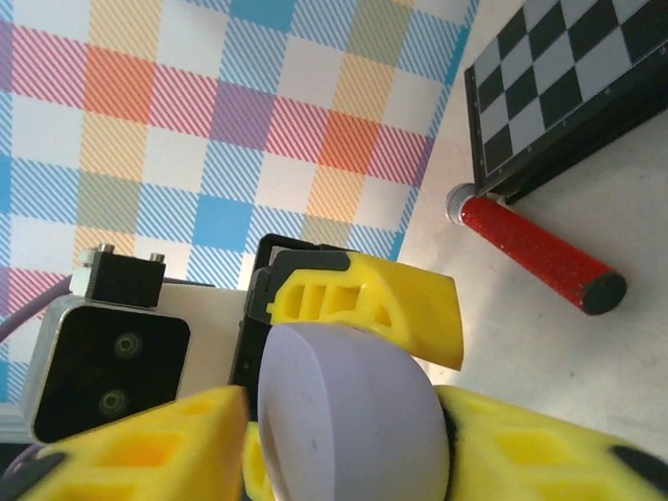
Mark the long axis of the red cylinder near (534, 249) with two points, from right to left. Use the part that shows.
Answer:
(618, 303) and (462, 202)
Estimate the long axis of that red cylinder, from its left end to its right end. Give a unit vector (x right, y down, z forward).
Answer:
[0.23, 0.43, -0.87]
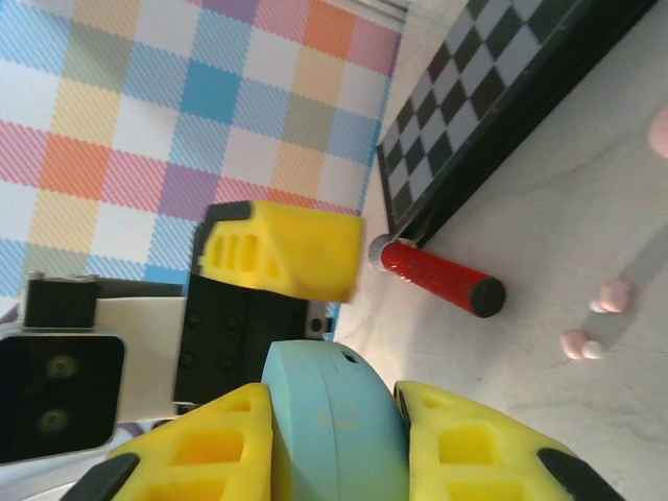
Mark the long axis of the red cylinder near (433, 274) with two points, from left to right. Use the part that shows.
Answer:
(369, 244) and (502, 306)
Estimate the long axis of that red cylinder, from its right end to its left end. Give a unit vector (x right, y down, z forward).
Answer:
[-0.33, -0.20, 0.92]
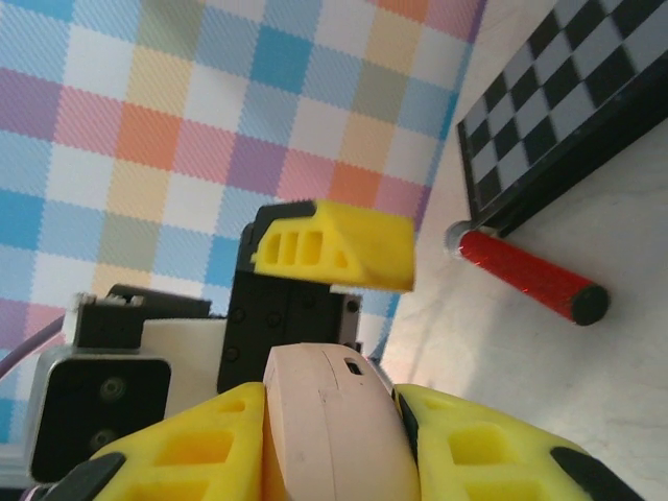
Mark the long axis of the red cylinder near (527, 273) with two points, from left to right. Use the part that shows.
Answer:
(460, 238) and (604, 313)
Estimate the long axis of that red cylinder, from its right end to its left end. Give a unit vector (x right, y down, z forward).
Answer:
[-0.23, -0.30, 0.93]
